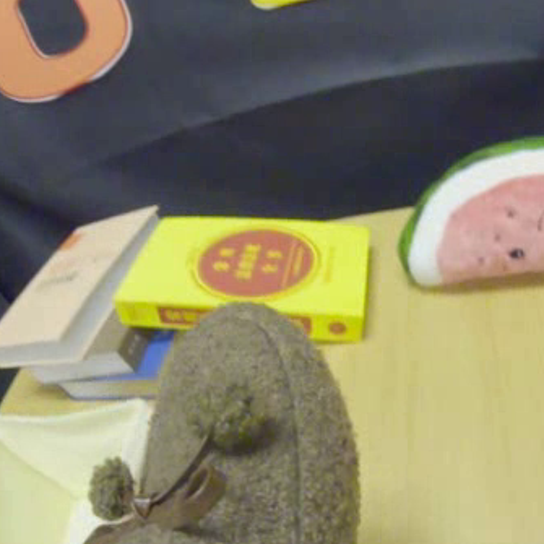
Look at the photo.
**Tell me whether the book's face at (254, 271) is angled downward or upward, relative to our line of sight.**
up

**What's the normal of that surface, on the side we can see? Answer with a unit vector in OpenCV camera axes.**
[-0.06, -0.77, -0.64]

